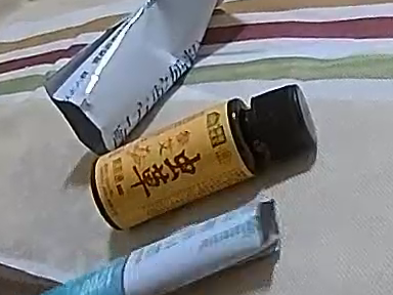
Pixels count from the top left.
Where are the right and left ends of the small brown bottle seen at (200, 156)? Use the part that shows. (308, 109) and (96, 206)
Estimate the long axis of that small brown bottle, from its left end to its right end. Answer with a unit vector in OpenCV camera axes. x=0.89, y=-0.38, z=-0.26
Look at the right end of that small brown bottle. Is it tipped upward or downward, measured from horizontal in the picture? Up.
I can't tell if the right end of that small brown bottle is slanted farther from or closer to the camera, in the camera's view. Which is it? Closer.
